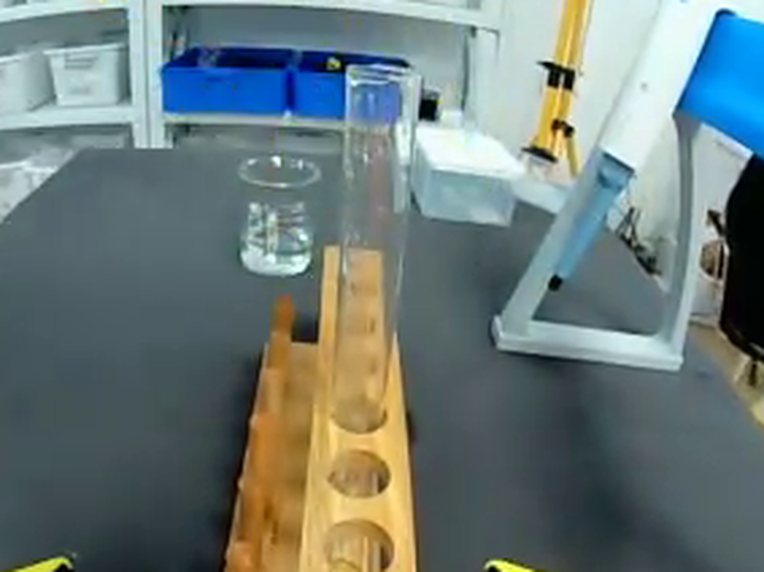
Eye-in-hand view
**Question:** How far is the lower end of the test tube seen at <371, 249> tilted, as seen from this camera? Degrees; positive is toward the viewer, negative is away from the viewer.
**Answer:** -27

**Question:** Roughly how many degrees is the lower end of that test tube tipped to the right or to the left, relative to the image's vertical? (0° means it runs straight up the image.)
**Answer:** to the left by 4 degrees

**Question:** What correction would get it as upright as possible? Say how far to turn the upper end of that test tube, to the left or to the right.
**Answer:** turn it to the right by 3 degrees

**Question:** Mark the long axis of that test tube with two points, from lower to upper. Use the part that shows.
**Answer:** <356, 433> and <379, 65>

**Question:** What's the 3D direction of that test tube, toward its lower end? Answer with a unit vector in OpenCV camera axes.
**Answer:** [-0.08, 0.88, 0.47]

